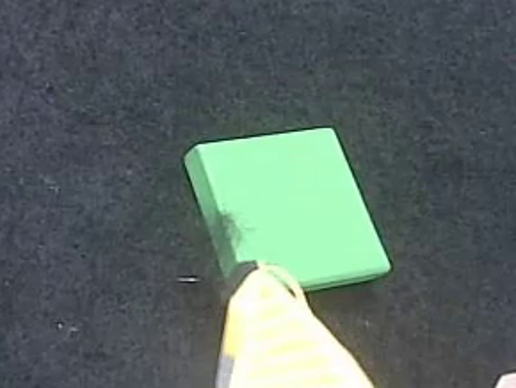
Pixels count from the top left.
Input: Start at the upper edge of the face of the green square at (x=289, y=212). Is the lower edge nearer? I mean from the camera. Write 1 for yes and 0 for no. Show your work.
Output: Normal (right, down, forward): [0.45, -0.34, -0.83]
Result: 1
